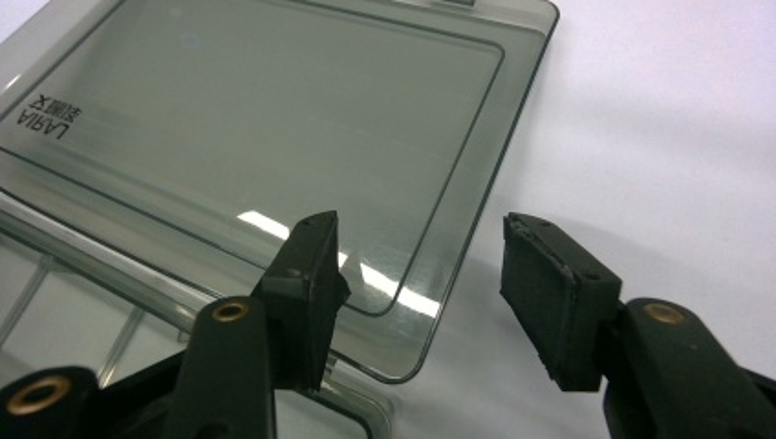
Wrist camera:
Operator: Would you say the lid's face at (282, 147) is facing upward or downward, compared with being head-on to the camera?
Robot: up
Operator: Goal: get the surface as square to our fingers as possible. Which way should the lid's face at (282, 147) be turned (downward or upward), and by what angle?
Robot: turn it down by 35°
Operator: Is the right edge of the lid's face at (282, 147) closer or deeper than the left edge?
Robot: closer
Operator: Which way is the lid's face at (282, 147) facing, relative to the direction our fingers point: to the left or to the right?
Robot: left
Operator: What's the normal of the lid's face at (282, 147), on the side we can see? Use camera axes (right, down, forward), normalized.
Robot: [-0.16, -0.29, -0.94]
